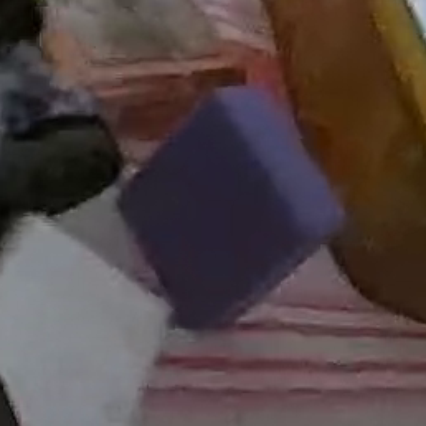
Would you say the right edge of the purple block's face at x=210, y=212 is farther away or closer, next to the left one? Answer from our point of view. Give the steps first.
Normal (right, down, forward): x=-0.57, y=0.12, z=-0.81
Result: closer
